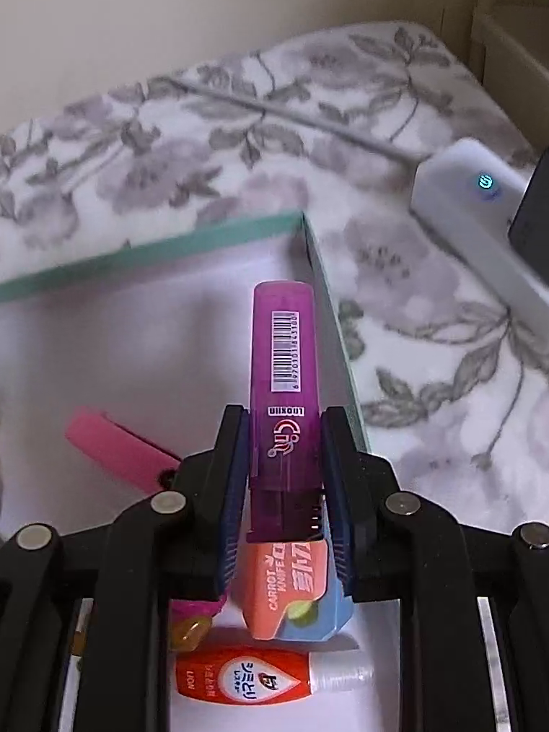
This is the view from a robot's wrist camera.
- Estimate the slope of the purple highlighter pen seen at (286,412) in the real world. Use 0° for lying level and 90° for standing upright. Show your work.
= Ends: upper (281,281); lower (290,542)
Axis, lower to upper (right, down, forward): [-0.02, -0.92, 0.39]
Up: [-0.12, -0.34, -0.93]
Result: 3 degrees
